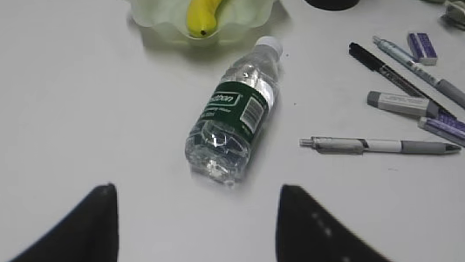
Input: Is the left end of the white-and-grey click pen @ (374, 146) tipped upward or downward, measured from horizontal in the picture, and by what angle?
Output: Upward by 1 deg.
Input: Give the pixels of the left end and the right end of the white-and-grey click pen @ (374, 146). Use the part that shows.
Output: (299, 144) and (460, 148)
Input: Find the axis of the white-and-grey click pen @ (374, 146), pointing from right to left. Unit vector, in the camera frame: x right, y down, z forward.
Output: [-1.00, -0.01, 0.06]
